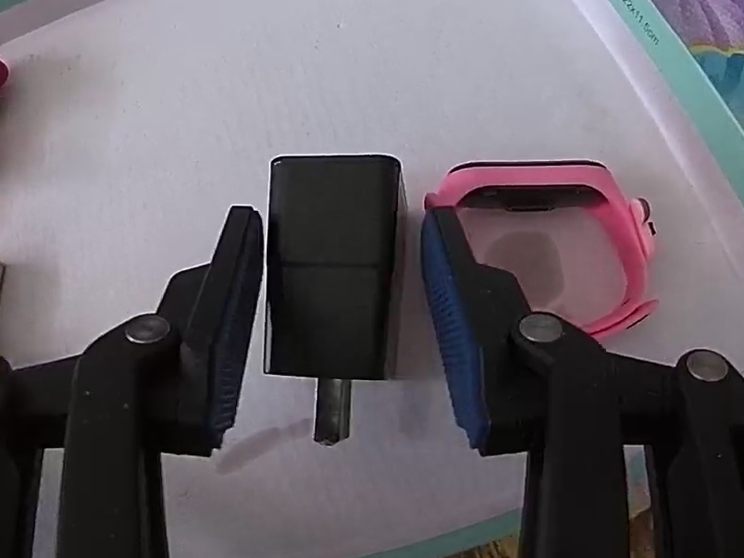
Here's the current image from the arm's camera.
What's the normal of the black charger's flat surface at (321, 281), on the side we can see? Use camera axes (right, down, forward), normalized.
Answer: x=-0.08, y=-0.06, z=-1.00
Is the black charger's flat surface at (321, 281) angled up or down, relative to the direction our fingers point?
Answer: up
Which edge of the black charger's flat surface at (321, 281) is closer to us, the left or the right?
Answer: the right edge
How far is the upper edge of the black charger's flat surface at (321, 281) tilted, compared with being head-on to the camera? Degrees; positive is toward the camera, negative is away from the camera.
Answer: -3
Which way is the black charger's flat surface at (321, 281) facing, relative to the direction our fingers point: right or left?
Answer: left
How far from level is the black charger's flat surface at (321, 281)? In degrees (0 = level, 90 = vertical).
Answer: 9 deg
